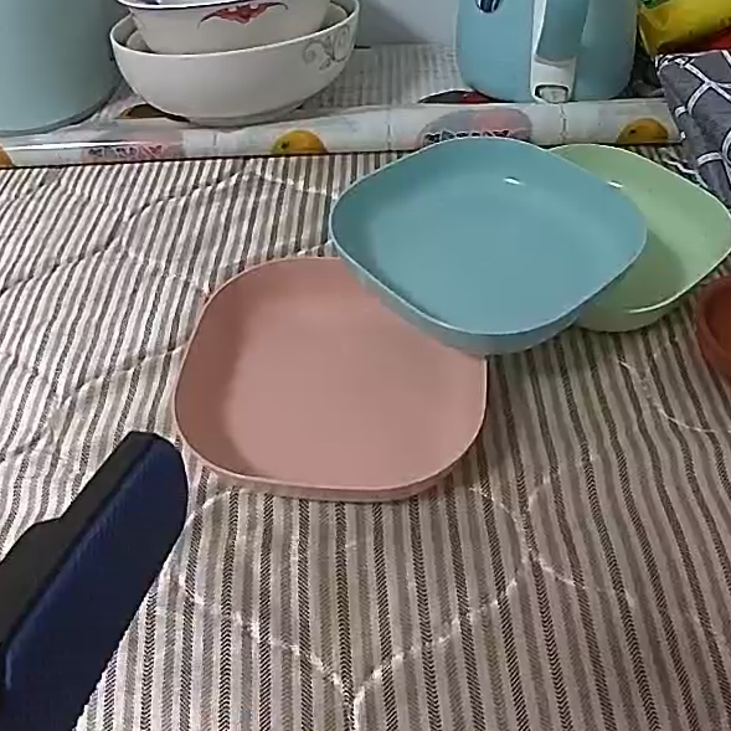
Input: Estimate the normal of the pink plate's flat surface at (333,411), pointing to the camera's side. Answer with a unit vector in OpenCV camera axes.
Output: x=-0.09, y=-0.64, z=-0.76
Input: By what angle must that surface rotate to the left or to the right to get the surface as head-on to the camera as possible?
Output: turn it 9° right
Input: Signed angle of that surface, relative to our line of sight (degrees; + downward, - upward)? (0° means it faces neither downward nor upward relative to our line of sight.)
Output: -37
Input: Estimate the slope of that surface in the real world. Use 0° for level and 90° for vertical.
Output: 3°
